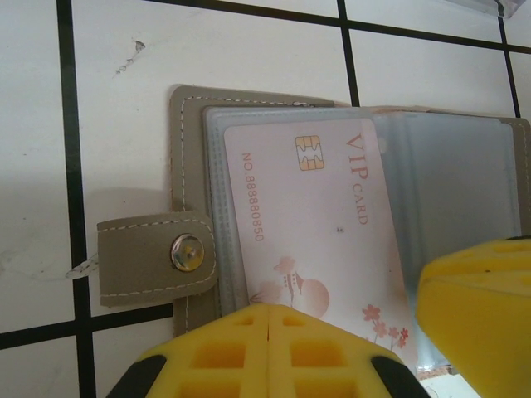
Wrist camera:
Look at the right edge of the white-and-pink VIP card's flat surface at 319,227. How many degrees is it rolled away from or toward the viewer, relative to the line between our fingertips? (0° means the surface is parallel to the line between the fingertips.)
Away by 20°.
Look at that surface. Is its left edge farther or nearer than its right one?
Nearer.
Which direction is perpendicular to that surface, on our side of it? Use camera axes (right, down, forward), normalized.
[0.34, -0.13, -0.93]
